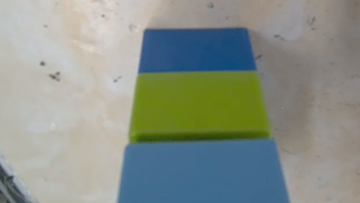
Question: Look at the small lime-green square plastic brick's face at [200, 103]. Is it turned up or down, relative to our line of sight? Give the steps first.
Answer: Normal (right, down, forward): [-0.04, -0.65, -0.76]
Result: Up

